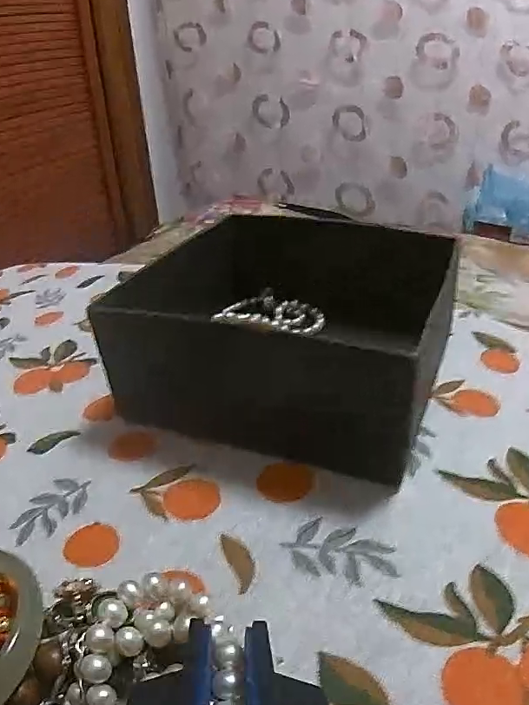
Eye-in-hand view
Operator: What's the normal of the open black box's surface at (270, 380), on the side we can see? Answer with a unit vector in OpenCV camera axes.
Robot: x=-0.40, y=0.50, z=-0.76
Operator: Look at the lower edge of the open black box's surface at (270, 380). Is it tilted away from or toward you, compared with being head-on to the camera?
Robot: away
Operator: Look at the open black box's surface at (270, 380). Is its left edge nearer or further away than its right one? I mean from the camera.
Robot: further away
